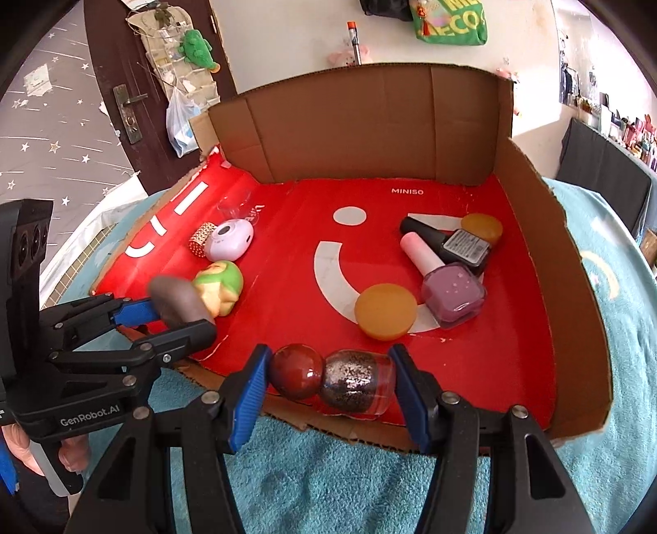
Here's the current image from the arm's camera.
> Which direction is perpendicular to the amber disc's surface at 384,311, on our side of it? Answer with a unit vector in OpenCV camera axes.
x=-0.20, y=-0.66, z=-0.73
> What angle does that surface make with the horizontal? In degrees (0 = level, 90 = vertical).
1 degree.
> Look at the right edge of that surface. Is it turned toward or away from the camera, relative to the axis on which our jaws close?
Toward.
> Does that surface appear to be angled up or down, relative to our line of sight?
Up.
